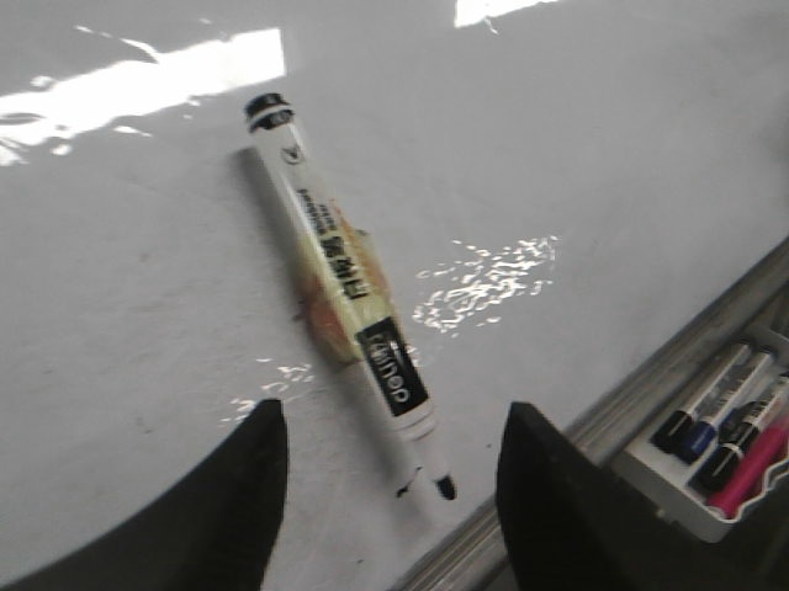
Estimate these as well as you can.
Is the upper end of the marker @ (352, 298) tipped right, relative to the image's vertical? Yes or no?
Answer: No
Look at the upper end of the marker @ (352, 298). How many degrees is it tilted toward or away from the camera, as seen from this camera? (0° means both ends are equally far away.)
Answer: 1 degree toward
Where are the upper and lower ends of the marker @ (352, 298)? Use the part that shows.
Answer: (252, 99) and (451, 499)
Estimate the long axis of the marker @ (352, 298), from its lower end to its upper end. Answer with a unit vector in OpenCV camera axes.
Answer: (-0.45, -0.89, -0.03)
